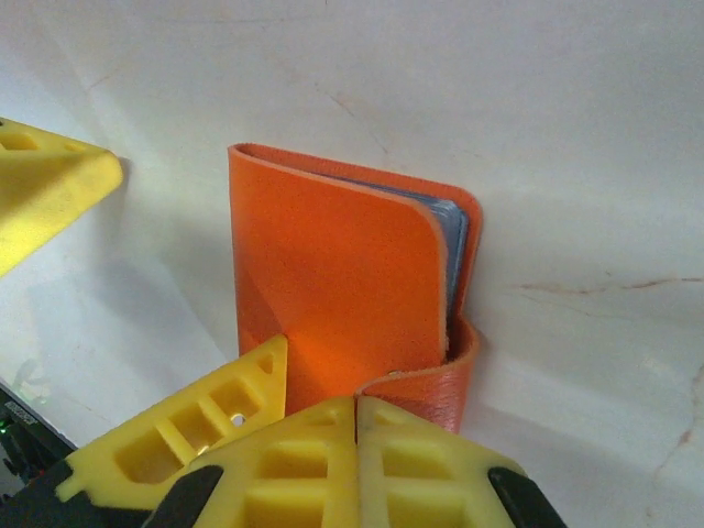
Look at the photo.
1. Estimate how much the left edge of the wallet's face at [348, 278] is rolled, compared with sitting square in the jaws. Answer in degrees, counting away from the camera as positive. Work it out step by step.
Normal (right, down, forward): [-0.57, 0.29, -0.77]
Line between the fingertips: [1.00, 0.01, 0.00]
Result: 34
